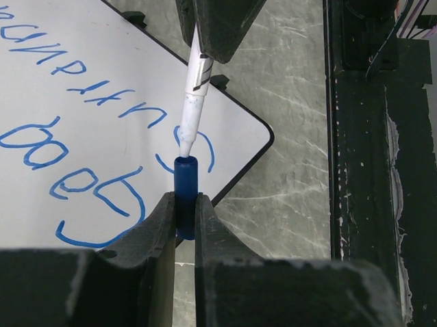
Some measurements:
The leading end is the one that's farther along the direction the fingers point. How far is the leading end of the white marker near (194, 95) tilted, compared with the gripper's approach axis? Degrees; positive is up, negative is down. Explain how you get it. Ends: upper (204, 27); lower (184, 157)
Axis, lower to upper (right, down, forward): x=0.19, y=-0.89, z=-0.41
Fingers: x=-0.03, y=-0.77, z=0.64
Result: 65
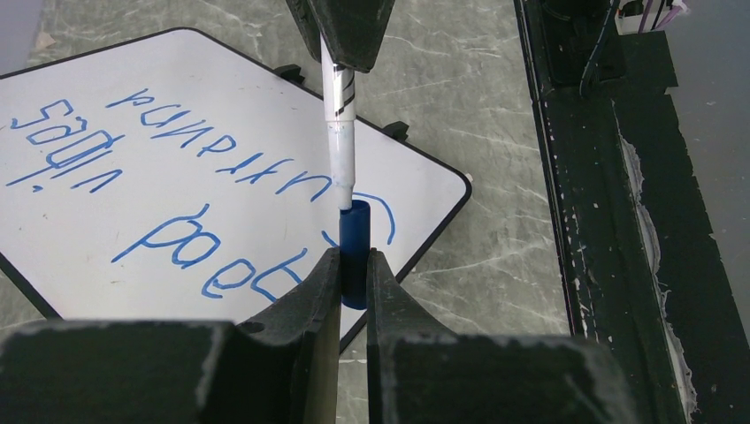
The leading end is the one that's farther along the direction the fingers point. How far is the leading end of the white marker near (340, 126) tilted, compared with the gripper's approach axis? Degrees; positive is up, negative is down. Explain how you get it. Ends: upper (334, 35); lower (345, 209)
Axis, lower to upper (right, down, forward): x=-0.04, y=-0.94, z=-0.34
Fingers: x=0.01, y=-0.77, z=0.64
Result: 59
